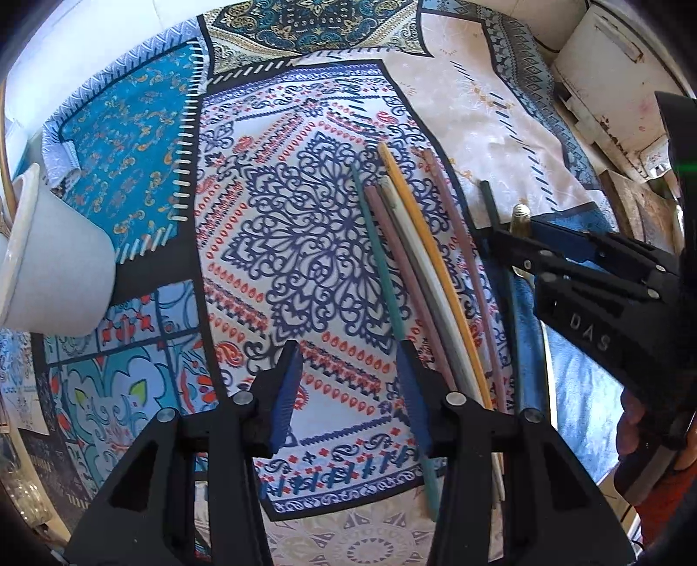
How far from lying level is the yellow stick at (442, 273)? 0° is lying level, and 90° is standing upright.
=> 2°
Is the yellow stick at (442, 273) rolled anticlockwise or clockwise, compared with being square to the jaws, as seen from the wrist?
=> anticlockwise
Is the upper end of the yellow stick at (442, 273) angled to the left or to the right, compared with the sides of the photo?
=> left
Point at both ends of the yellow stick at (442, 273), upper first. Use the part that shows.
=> (378, 143) and (489, 410)
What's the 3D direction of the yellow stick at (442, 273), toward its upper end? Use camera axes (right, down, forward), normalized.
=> (-0.35, -0.92, 0.15)
